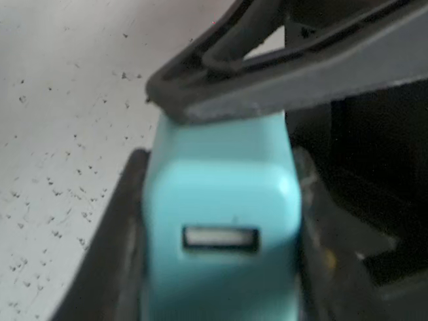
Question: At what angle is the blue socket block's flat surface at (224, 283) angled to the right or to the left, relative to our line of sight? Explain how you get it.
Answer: Normal (right, down, forward): x=0.01, y=0.51, z=-0.86
Result: right by 2°

